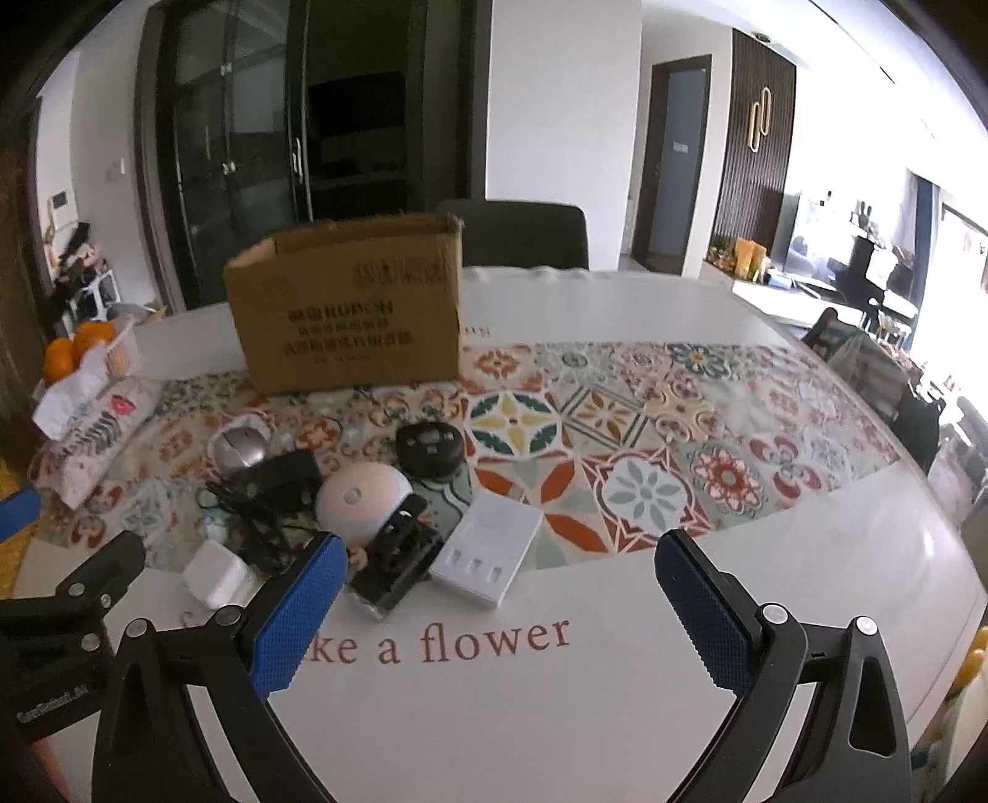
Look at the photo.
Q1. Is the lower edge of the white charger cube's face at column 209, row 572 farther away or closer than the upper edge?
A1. Closer.

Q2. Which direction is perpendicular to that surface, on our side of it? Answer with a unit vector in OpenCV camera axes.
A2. (-0.02, -0.78, -0.62)

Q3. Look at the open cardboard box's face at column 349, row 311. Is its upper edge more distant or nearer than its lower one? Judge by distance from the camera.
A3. Nearer.

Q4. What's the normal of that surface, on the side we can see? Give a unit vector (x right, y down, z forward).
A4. (0.15, 0.61, -0.78)

